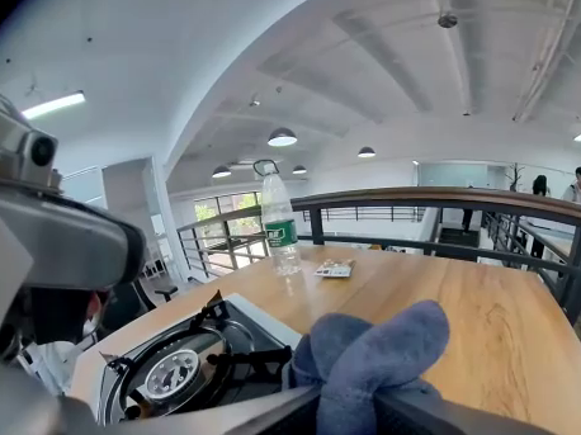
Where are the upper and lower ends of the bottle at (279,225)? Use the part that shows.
(272,174) and (288,274)
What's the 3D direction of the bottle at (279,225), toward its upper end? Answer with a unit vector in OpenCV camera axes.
x=-0.14, y=-0.99, z=0.01
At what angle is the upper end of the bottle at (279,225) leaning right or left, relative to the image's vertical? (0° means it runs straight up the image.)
Left by 9 deg
